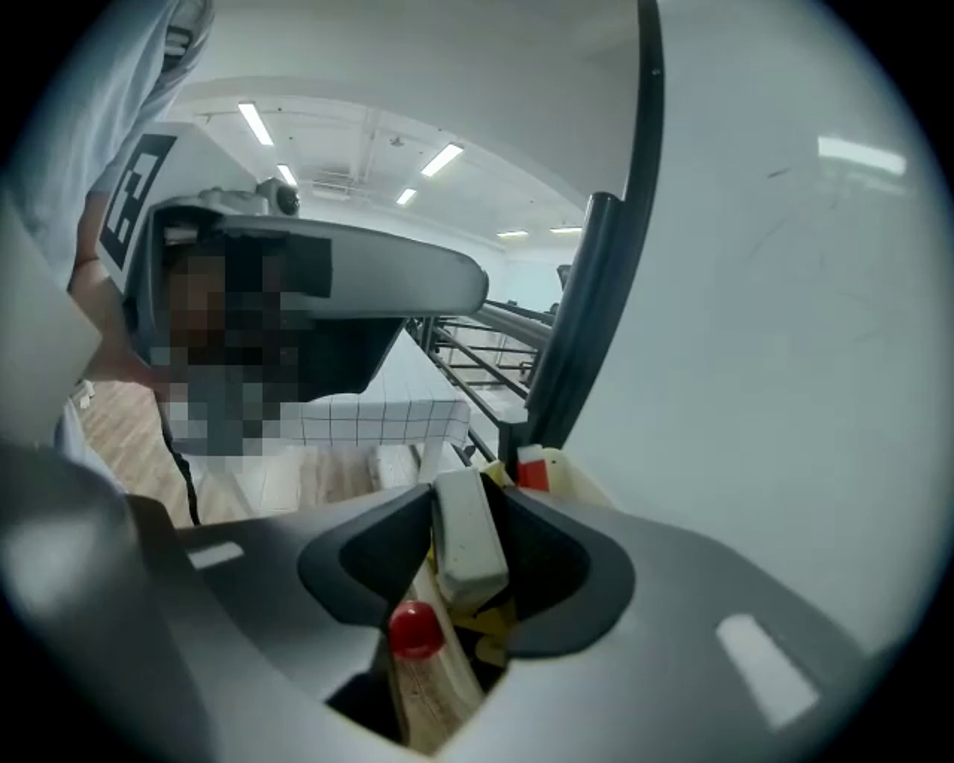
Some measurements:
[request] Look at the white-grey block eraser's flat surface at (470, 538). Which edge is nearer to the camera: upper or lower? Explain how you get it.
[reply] Normal (right, down, forward): (0.10, -0.78, -0.62)
Result: Lower.
